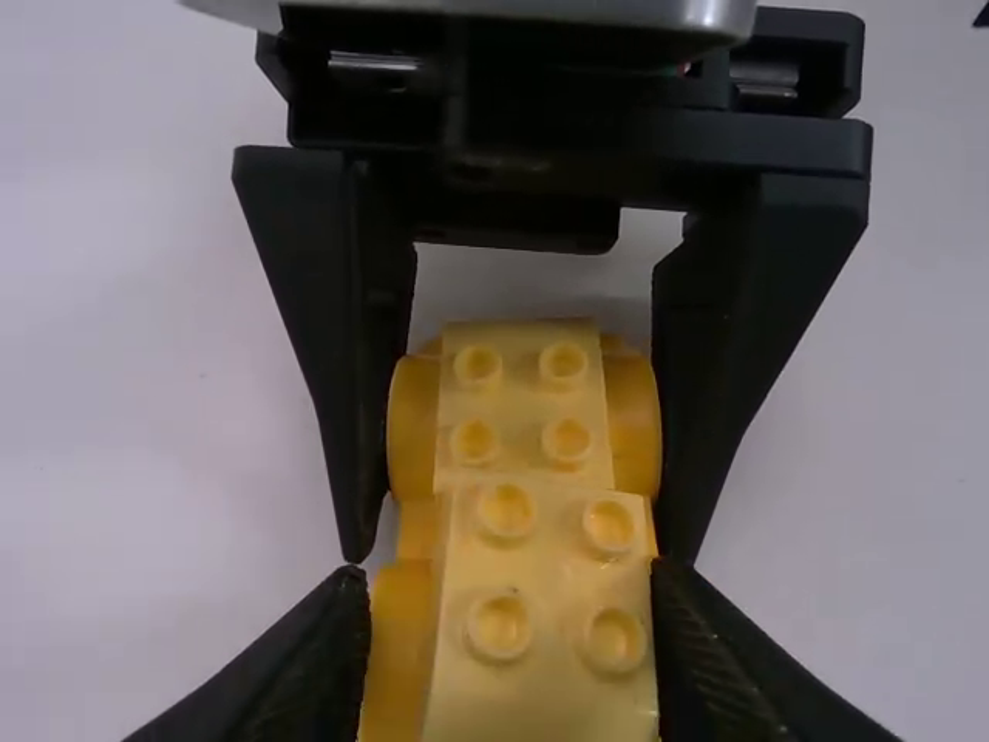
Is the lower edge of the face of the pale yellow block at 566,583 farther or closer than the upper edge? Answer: closer
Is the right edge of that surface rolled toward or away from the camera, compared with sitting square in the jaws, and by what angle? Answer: 4° away
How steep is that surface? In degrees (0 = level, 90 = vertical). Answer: 7°
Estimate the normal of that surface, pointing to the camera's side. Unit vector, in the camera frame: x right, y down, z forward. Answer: x=0.04, y=-0.48, z=-0.88
